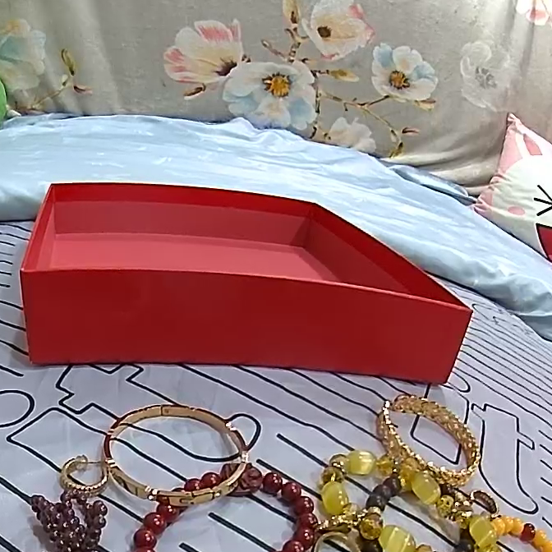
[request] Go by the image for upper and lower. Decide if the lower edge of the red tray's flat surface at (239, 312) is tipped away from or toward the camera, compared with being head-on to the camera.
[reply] away from the camera
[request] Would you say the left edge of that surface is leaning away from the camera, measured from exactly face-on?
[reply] nope
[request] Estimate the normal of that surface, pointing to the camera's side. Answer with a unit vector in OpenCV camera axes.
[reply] [0.30, 0.39, -0.87]
